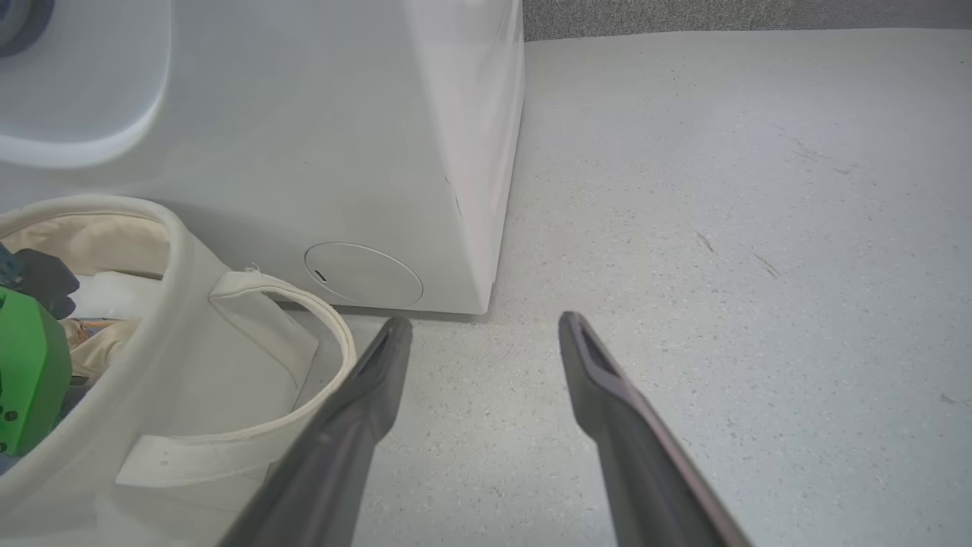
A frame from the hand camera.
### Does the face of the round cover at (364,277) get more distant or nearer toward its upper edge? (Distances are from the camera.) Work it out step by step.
Normal (right, down, forward): [-0.13, 0.83, -0.55]
Result: nearer

